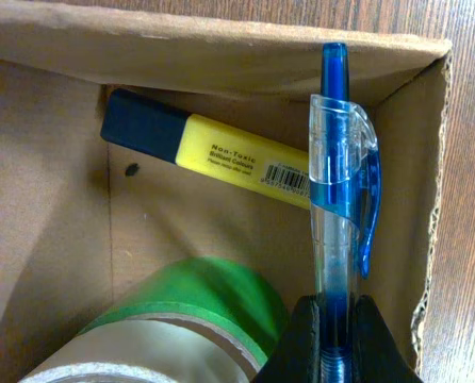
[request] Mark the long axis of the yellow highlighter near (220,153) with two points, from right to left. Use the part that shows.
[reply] (316,185) and (104,113)
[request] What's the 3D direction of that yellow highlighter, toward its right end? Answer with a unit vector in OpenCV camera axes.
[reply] (0.92, 0.32, -0.22)
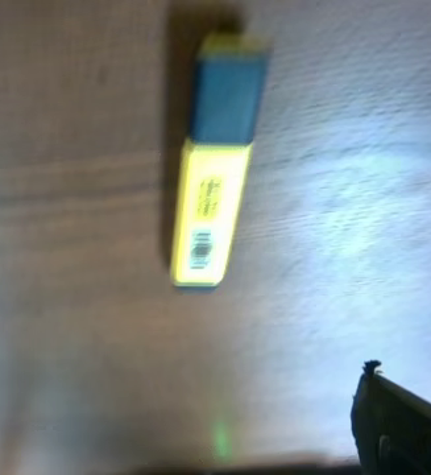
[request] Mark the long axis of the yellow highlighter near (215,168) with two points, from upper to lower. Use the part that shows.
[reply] (235,34) and (197,289)
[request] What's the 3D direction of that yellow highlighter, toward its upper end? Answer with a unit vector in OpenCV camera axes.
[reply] (0.13, -0.74, -0.66)
